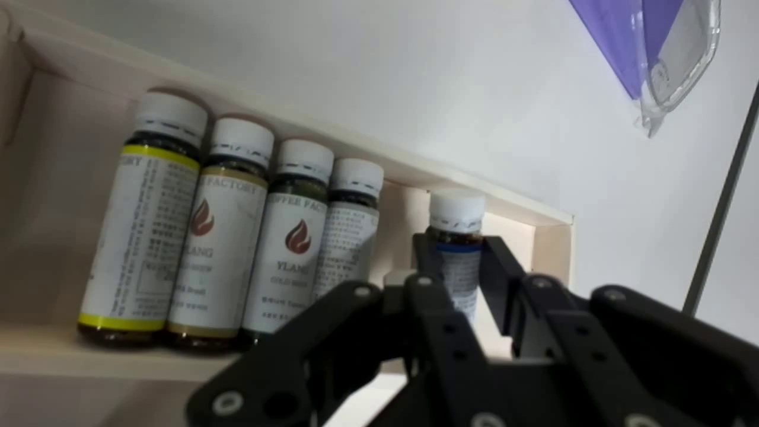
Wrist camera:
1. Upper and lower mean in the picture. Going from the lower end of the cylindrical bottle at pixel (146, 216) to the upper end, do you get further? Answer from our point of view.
yes
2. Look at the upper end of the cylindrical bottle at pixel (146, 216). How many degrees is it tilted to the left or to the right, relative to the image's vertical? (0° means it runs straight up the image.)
15 degrees right
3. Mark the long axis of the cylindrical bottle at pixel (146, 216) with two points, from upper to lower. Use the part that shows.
(178, 97) and (111, 344)
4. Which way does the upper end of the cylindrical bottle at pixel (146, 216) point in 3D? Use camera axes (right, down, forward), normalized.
[0.12, -0.95, 0.28]
